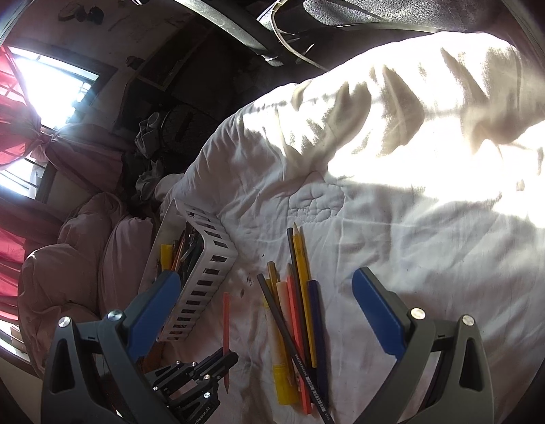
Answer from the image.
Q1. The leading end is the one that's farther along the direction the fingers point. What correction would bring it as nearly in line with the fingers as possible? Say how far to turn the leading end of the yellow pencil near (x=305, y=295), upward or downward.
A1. Turn it 49 degrees down.

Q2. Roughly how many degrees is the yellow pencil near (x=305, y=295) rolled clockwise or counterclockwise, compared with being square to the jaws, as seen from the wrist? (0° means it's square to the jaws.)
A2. 7 degrees CCW.

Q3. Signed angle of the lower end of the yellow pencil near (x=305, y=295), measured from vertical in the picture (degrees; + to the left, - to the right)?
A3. -7

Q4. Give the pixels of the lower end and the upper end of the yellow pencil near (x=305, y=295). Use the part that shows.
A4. (x=313, y=368) and (x=295, y=222)

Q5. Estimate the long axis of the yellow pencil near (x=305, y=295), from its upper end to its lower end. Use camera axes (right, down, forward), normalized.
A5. [0.10, 0.90, -0.42]

